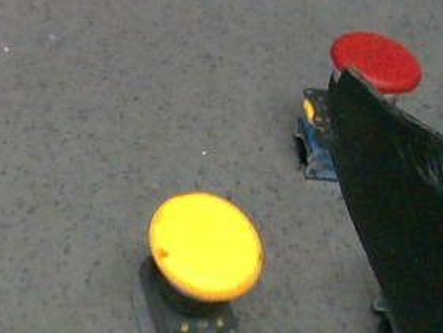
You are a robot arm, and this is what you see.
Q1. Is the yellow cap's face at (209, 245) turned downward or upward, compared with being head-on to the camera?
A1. Upward.

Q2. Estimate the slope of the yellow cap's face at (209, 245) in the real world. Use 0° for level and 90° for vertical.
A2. 7 deg.

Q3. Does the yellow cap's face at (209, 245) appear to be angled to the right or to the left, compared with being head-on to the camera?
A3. To the right.

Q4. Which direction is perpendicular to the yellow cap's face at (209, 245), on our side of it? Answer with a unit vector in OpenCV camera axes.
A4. [0.22, -0.52, -0.82]

